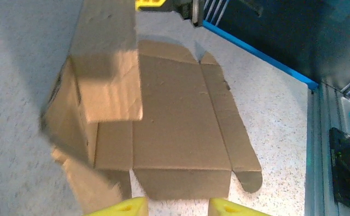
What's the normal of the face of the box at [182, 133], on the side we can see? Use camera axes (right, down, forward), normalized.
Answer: (0.30, -0.67, -0.68)
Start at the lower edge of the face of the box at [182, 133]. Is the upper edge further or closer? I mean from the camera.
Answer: further
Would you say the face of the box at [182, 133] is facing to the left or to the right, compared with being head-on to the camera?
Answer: to the right
